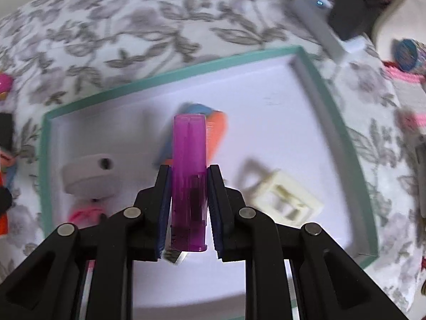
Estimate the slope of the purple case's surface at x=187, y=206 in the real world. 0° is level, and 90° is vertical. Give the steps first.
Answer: Normal (right, down, forward): x=0.05, y=-0.09, z=-0.99
Up: x=0.00, y=-0.21, z=-0.98
Result: 7 degrees.
